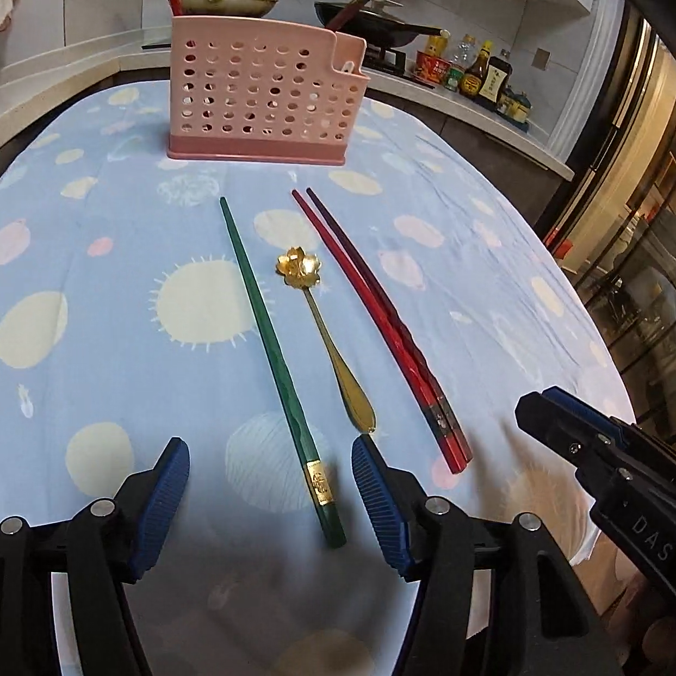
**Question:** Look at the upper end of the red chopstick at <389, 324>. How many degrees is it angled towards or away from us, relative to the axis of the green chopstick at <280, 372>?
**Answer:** Towards us by 1 degree.

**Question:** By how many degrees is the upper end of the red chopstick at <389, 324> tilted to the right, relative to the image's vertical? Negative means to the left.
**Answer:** -31

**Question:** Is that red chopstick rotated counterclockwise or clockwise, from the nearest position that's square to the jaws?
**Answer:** Counterclockwise.

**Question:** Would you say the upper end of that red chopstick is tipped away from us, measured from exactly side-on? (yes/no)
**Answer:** Yes.

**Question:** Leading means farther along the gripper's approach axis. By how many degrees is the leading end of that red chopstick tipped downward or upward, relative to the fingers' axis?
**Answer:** Upward by 44 degrees.

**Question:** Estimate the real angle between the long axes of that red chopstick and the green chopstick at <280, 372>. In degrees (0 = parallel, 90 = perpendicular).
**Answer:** 2 degrees.

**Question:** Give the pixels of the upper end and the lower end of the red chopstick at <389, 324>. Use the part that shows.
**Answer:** <297, 187> and <464, 470>

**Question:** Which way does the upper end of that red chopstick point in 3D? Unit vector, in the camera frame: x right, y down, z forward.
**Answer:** [-0.40, -0.80, 0.45]

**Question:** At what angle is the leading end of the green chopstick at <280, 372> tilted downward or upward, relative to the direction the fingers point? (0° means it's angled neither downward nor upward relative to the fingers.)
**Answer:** Upward by 44 degrees.

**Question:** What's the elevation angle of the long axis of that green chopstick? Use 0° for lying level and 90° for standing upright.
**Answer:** 1 degree.

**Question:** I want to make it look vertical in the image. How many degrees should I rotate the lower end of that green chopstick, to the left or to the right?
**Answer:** Turn it to the left by 19 degrees.

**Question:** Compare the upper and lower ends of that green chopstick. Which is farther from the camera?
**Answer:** The upper end.

